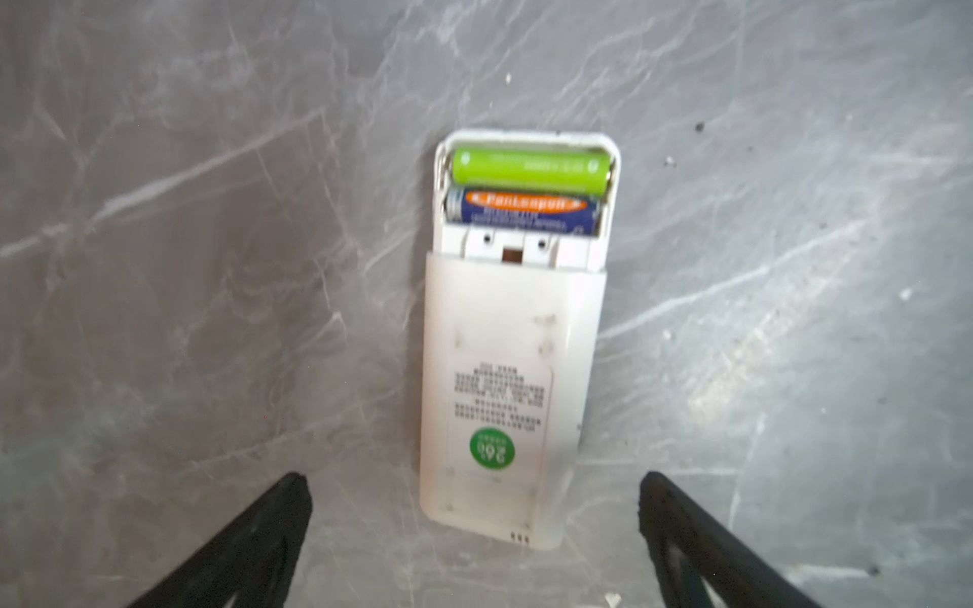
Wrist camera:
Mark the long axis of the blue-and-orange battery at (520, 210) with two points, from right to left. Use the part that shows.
(599, 218) and (445, 203)
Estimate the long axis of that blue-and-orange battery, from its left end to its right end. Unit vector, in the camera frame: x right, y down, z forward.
[0.97, 0.15, -0.19]
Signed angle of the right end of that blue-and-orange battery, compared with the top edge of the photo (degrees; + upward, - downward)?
-6
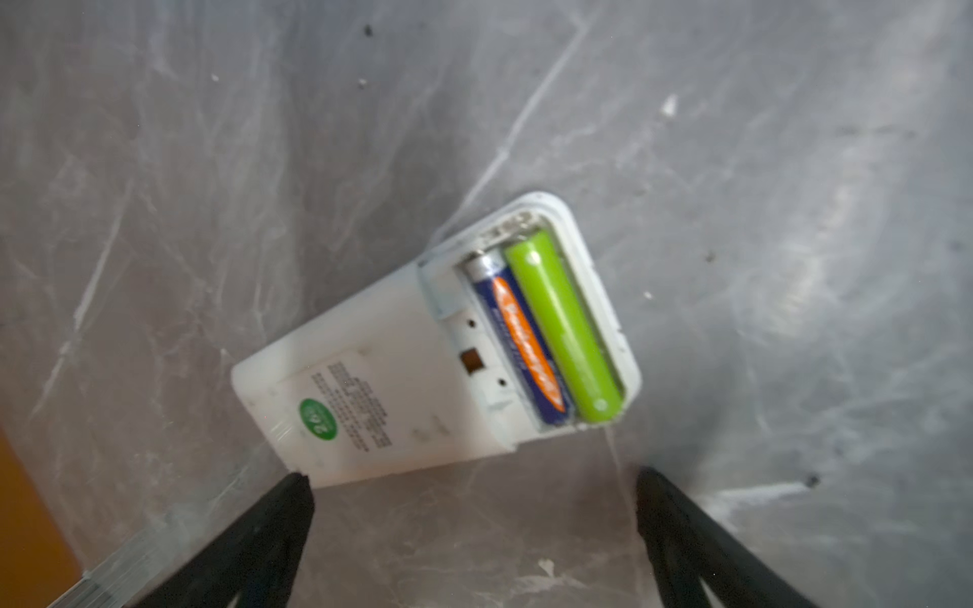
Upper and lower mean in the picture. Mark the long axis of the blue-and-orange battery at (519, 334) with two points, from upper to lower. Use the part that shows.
(479, 251) and (563, 423)
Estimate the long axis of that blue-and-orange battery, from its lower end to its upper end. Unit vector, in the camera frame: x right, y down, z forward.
[-0.46, -0.86, -0.25]
